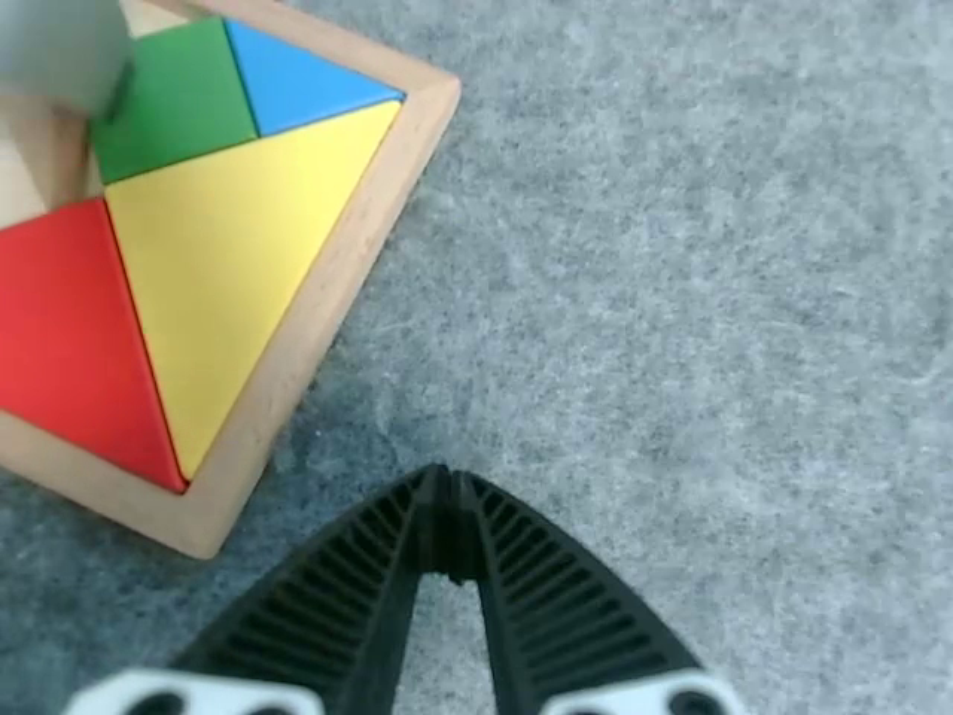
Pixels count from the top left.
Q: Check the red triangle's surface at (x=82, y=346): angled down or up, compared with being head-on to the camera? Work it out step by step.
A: Normal (right, down, forward): x=0.01, y=-0.24, z=-0.97
Result: Up.
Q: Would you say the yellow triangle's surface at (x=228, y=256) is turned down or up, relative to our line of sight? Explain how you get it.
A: Normal (right, down, forward): x=0.04, y=-0.23, z=-0.97
Result: Up.
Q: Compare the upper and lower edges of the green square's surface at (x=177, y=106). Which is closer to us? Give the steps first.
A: Normal (right, down, forward): x=0.02, y=-0.25, z=-0.97
Result: Lower.
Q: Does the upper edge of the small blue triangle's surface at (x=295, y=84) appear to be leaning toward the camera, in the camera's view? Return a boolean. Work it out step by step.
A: Normal (right, down, forward): x=0.03, y=-0.27, z=-0.96
Result: False
